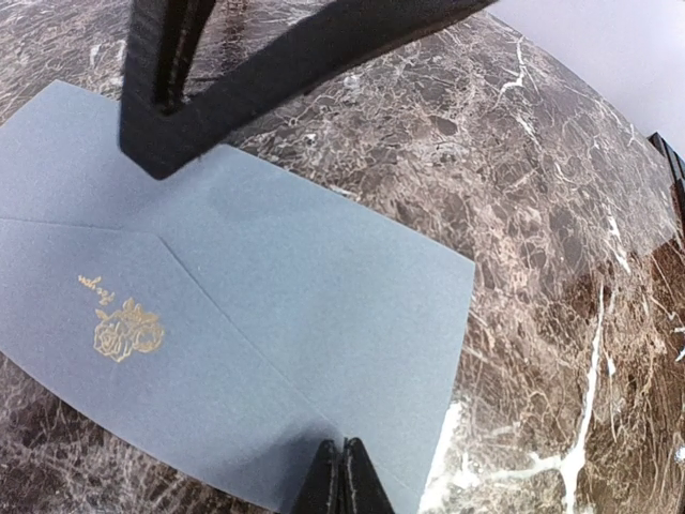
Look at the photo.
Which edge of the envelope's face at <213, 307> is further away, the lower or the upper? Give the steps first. Normal (right, down, forward): x=0.27, y=-0.46, z=-0.85
Result: The upper edge.
